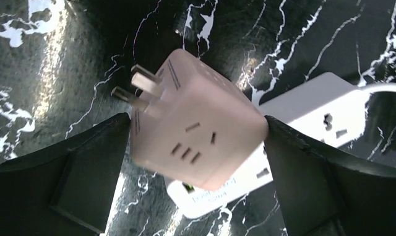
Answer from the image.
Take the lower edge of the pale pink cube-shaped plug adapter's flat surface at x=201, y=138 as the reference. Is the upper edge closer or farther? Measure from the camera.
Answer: closer
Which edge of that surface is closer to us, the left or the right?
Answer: the left edge
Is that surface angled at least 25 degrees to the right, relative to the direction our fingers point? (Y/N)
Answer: N
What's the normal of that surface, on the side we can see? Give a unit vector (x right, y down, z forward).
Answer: (0.22, 0.52, -0.83)
